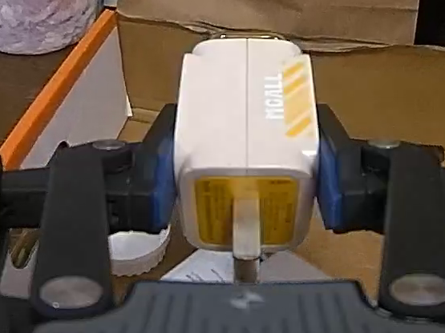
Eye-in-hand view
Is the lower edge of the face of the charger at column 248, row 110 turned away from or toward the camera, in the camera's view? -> toward
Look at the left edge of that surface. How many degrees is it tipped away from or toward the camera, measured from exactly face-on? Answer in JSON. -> {"direction": "away", "degrees": 3}
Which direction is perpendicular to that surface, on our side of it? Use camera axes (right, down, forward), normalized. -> (-0.06, -0.63, -0.77)
